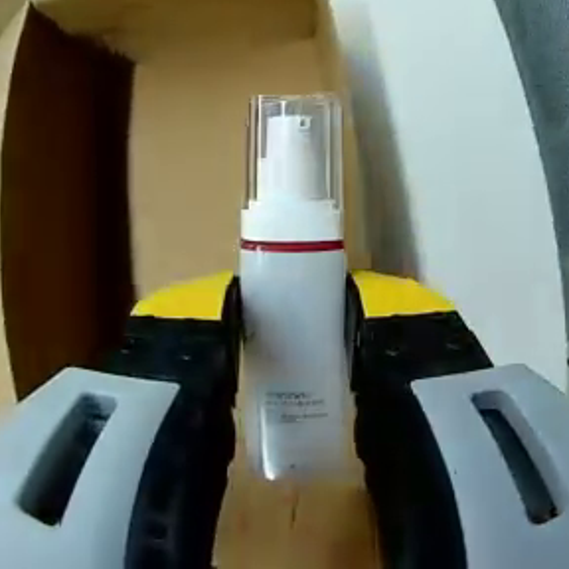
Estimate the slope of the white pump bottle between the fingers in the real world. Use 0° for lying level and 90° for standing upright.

5 degrees.

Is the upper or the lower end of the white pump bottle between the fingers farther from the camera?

Lower.

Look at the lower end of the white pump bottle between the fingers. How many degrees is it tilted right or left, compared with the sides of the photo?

1 degree right.

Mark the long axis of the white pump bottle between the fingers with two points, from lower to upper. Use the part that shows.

(x=298, y=481) and (x=293, y=95)

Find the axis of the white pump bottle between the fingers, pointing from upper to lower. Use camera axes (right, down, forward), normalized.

(0.01, 0.99, 0.16)

